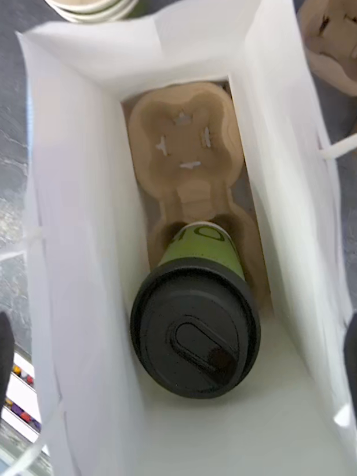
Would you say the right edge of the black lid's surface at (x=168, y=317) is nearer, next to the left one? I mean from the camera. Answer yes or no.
Yes.
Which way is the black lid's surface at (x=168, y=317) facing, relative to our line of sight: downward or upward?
Downward.
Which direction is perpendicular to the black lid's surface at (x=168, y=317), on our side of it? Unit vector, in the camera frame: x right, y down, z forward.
(-0.10, 0.30, -0.95)
